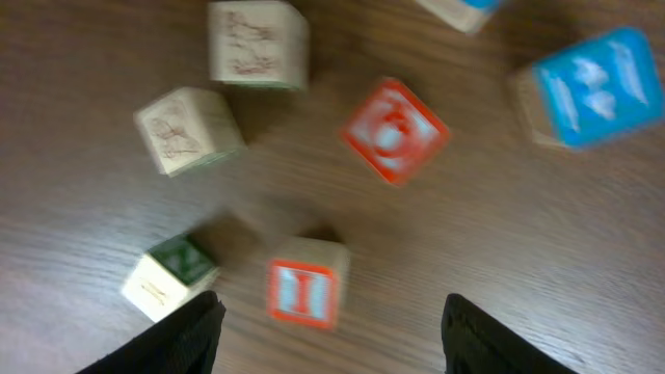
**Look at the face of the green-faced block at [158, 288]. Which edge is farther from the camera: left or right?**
left

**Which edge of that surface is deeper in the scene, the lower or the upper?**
lower

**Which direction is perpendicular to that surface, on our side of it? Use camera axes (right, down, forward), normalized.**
x=-0.20, y=0.15, z=-0.97

